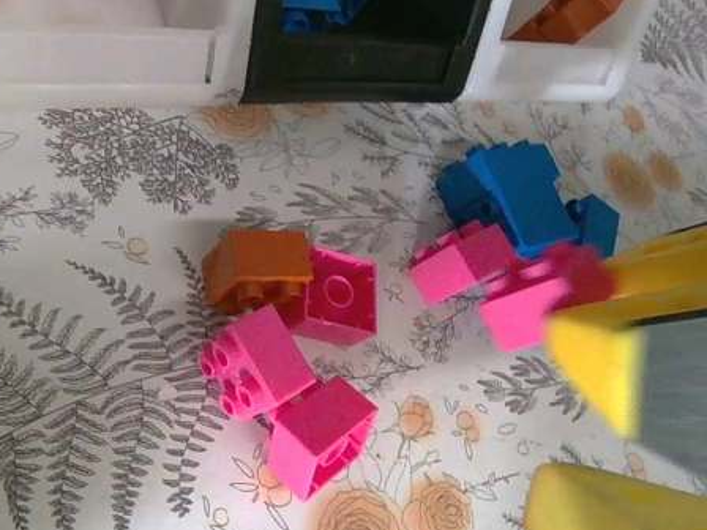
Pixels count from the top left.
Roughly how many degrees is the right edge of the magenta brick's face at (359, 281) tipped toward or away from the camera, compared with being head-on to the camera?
Away from the camera by 34°
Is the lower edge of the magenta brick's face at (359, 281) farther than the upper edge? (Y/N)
N
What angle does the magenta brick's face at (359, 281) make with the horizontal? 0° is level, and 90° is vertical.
3°
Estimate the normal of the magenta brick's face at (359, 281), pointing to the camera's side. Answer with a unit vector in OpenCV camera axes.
(0.51, -0.41, -0.76)
